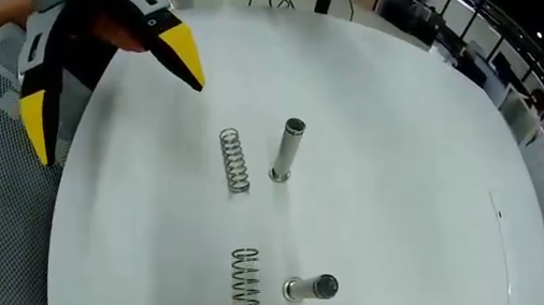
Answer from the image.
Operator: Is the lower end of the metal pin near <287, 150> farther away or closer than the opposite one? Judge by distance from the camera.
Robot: Farther away
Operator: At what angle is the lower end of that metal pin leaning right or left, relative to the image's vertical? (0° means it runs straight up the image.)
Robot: Left by 18°
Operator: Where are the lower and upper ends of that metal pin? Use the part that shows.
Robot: <276, 182> and <297, 118>
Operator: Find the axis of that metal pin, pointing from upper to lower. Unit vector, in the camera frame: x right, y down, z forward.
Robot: [-0.13, 0.57, 0.81]
